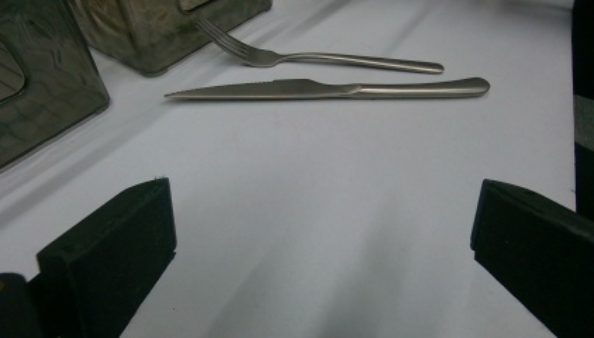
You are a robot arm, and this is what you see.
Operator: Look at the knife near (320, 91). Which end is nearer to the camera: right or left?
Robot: the left end
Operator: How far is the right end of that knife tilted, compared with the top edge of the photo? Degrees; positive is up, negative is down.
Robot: 1
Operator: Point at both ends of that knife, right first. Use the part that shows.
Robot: (488, 90) and (165, 93)
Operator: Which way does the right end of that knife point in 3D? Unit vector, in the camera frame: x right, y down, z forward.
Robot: x=0.99, y=-0.04, z=0.14
